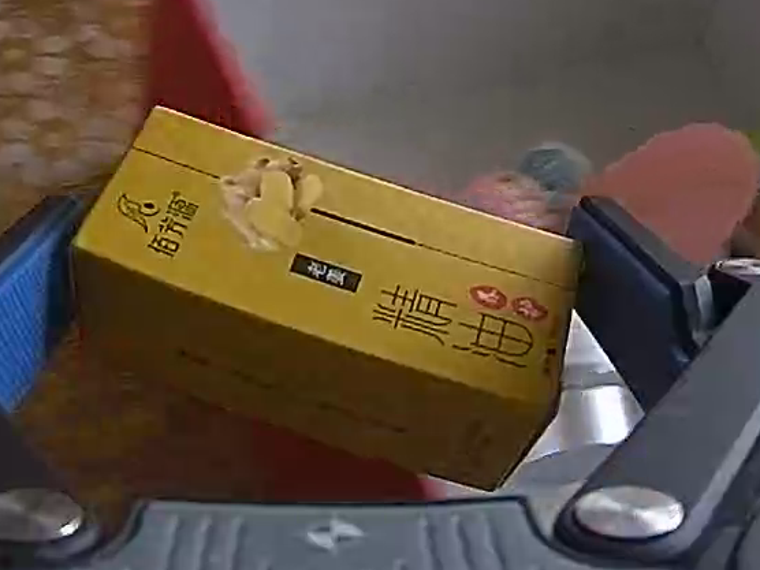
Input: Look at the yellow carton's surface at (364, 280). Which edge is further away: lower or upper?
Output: the upper edge
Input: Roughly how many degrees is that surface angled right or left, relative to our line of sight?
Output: 6 degrees right
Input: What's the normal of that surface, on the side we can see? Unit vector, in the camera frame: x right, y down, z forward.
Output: (0.10, -0.53, -0.84)
